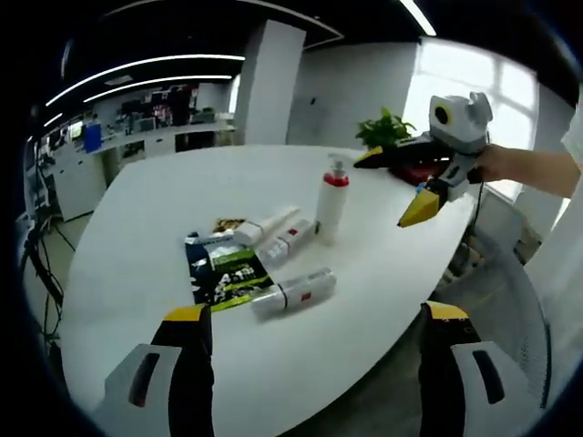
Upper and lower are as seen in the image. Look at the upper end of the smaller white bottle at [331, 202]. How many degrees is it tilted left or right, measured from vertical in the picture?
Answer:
11° right.
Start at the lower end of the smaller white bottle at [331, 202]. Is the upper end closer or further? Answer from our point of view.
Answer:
Closer.
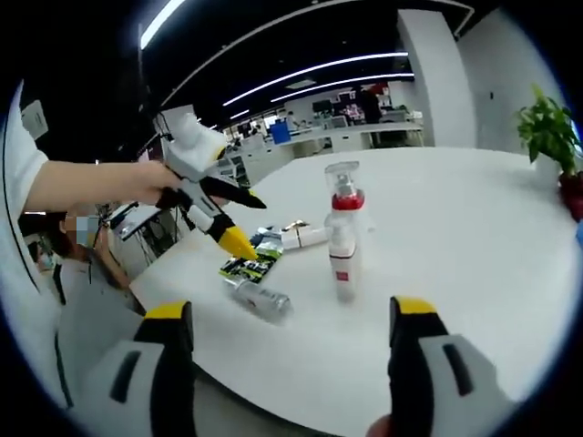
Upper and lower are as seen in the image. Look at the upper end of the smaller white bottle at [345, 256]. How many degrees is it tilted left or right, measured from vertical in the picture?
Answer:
6° left.
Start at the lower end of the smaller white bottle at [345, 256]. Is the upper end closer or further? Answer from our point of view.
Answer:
Closer.
